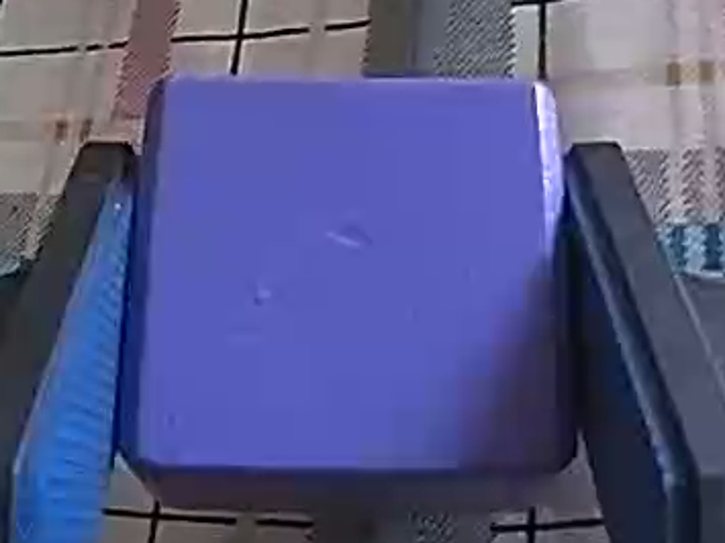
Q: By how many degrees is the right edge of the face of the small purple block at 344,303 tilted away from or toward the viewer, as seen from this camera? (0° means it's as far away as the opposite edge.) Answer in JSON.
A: {"direction": "toward", "degrees": 2}
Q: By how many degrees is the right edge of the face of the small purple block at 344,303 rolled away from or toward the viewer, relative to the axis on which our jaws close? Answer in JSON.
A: {"direction": "toward", "degrees": 2}
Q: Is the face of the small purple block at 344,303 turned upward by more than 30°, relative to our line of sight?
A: no
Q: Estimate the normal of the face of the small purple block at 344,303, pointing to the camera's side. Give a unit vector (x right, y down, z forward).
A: x=-0.02, y=-0.32, z=-0.95
